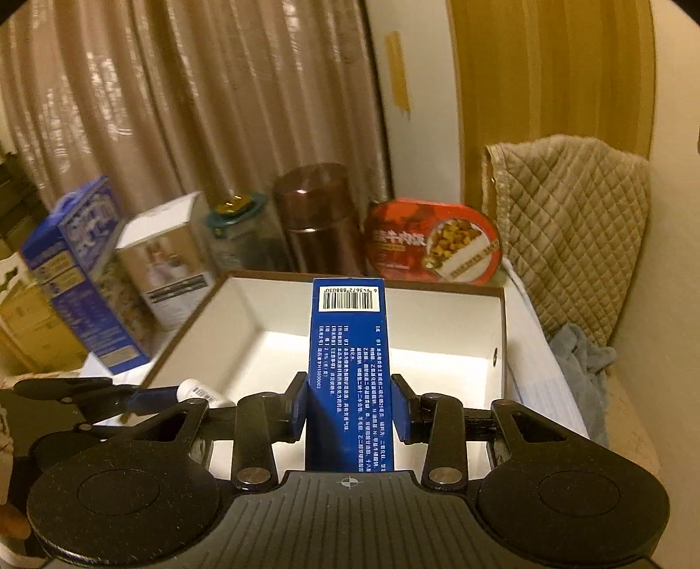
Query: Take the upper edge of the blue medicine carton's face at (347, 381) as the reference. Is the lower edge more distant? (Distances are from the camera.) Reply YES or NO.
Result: NO
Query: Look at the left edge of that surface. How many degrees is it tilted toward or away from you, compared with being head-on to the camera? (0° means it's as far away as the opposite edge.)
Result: Away by 3°
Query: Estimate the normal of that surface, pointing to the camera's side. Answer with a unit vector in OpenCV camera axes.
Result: (-0.05, -0.60, -0.80)
